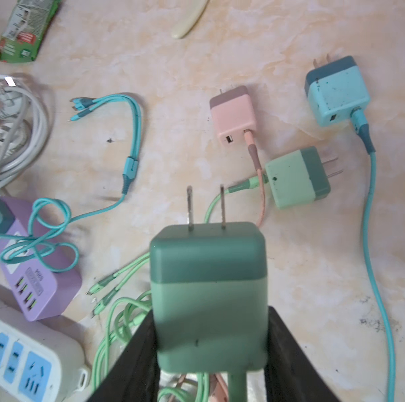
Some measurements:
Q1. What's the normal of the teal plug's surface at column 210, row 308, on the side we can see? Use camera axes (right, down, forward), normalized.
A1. [-0.09, 0.14, -0.99]

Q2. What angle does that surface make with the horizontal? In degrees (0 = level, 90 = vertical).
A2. 24°.

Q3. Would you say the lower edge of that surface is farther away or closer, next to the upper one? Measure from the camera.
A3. Farther away.

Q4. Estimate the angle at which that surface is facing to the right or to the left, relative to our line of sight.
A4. Left by 3°.

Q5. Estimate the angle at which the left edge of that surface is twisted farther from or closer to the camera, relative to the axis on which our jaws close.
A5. Farther by 3°.

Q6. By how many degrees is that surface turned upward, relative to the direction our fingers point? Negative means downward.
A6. 21

